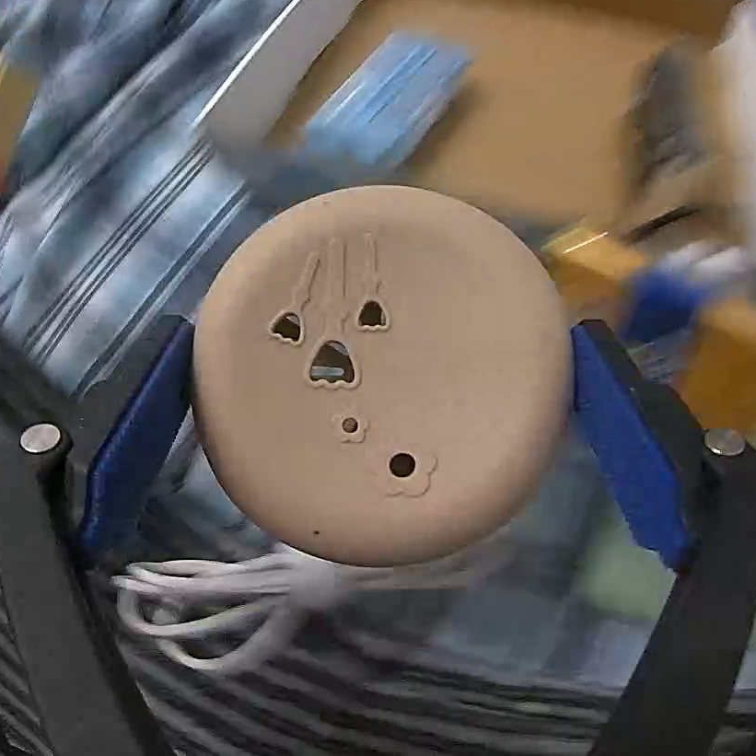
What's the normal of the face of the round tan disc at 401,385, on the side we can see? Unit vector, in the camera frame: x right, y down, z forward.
(-0.05, -0.12, -0.99)
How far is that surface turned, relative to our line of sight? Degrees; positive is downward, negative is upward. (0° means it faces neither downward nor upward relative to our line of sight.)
-6
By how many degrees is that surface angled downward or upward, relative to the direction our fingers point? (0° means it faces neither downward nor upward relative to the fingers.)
Up by 42°
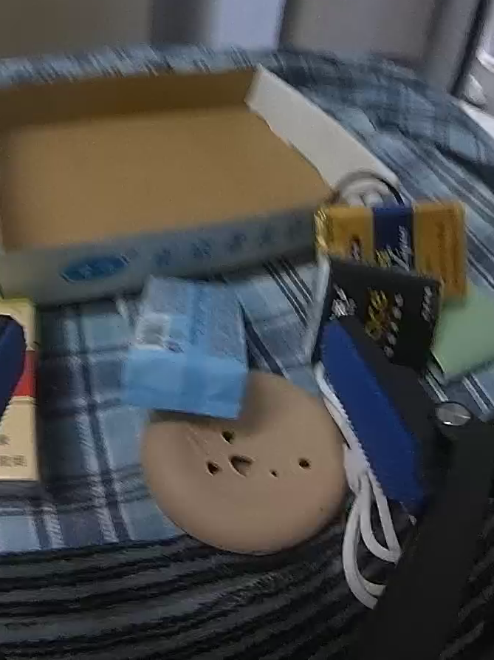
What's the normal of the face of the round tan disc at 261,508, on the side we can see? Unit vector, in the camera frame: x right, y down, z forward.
(0.28, -0.68, -0.68)
